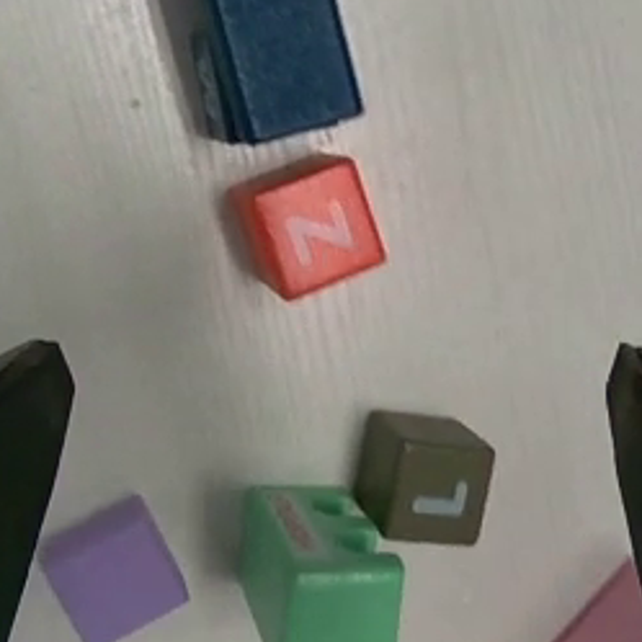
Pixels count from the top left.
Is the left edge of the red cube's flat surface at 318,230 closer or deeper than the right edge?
Closer.
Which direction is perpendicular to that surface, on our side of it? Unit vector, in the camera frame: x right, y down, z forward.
x=0.23, y=0.19, z=-0.95
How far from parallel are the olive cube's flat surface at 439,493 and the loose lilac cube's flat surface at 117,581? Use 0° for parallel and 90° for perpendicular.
1 deg.
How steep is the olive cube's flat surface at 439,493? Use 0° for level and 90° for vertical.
1 deg.
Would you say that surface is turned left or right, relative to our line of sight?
Right.
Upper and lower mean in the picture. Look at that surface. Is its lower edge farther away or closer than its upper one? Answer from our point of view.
Farther away.
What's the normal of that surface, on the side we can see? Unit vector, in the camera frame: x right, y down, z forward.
x=0.23, y=0.18, z=-0.96
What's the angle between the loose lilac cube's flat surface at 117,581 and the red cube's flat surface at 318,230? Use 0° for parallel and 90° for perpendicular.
2 deg.
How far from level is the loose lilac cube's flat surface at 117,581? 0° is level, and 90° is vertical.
2 deg.
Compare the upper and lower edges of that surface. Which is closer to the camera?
The upper edge.
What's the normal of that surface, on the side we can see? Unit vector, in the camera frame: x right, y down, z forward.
x=0.24, y=0.15, z=-0.96
